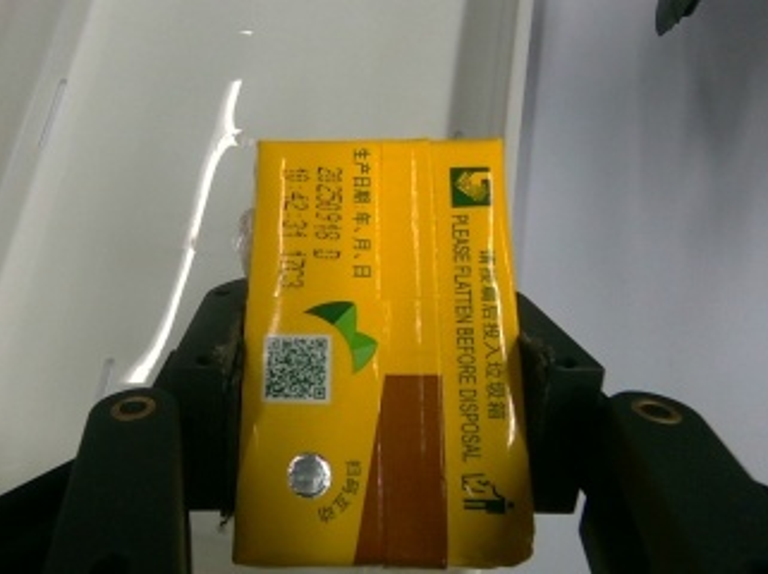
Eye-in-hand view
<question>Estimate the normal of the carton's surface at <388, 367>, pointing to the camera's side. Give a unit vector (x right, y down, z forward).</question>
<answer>[0.09, -0.29, -0.95]</answer>
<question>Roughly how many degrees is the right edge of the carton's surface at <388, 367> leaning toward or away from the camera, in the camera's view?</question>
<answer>Away by 6 degrees</answer>
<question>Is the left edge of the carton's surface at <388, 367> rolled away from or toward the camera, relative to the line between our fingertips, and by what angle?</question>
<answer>Away by 2 degrees</answer>
